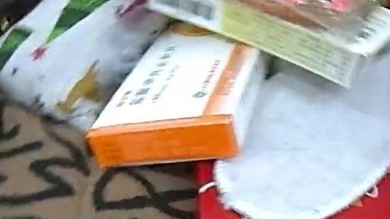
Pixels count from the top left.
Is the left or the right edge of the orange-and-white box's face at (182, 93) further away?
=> Left.
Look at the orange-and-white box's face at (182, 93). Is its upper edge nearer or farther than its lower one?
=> Farther.
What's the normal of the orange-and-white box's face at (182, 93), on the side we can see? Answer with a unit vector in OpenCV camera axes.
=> (-0.25, -0.82, -0.52)
